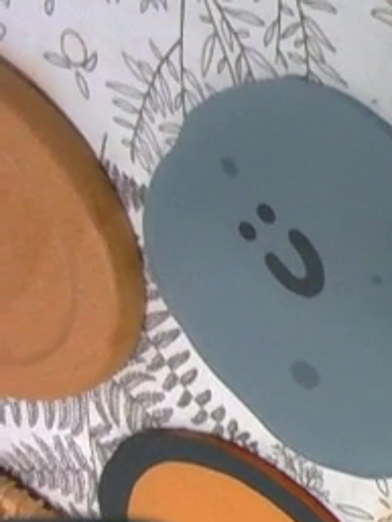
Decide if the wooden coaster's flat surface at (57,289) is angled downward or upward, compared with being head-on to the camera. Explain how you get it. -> Normal (right, down, forward): (-0.74, 0.37, -0.56)
Result: downward
